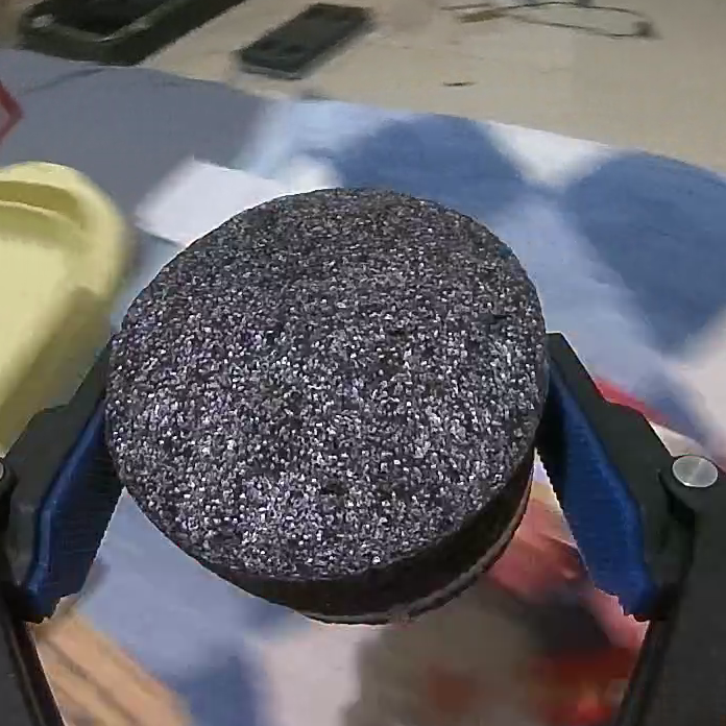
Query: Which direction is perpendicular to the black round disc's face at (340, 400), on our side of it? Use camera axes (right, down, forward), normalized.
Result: x=-0.16, y=-0.48, z=-0.86
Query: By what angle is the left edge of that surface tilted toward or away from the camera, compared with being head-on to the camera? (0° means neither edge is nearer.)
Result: Away by 12°.
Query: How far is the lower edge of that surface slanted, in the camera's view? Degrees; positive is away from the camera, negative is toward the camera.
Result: -26
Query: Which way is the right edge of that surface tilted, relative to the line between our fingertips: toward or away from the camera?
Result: Toward.
